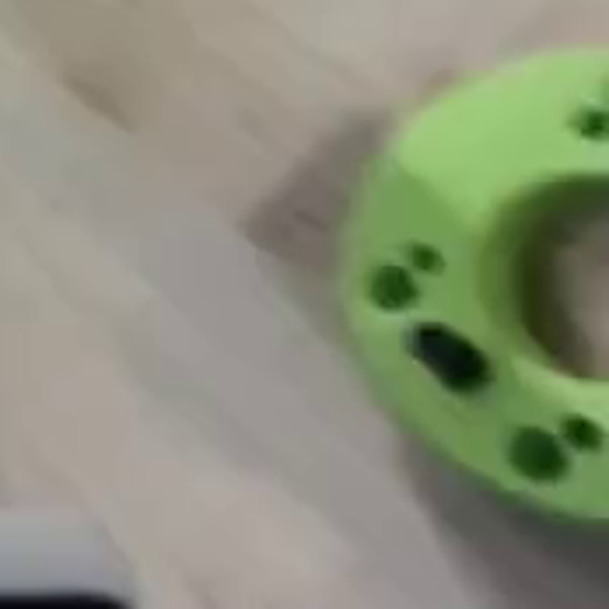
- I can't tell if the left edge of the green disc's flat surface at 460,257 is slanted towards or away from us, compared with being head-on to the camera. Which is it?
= away from us
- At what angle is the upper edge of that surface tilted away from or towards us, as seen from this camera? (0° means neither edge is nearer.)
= away from us by 11 degrees
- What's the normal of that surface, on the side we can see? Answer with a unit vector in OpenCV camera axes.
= (-0.50, -0.15, -0.85)
